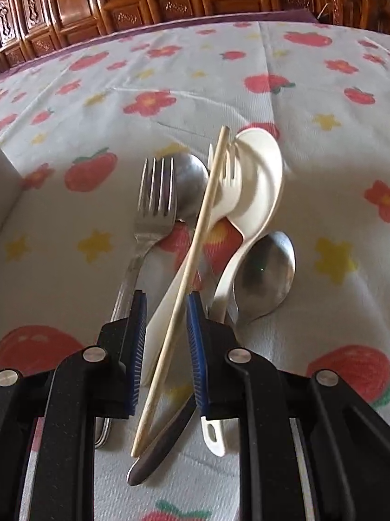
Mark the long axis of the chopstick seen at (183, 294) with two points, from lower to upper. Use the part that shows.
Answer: (133, 457) and (226, 126)
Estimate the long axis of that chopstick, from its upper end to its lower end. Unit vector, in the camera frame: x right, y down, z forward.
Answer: [-0.24, 0.92, -0.32]
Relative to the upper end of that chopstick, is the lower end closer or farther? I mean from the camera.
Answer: Closer.
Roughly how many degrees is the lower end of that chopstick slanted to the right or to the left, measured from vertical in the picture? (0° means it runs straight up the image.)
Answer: 16° to the left.
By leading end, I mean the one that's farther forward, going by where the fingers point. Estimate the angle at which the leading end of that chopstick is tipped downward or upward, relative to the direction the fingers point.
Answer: 52° upward.
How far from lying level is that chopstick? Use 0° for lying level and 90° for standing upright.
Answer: 8°.
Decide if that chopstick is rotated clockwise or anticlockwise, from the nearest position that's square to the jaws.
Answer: Clockwise.
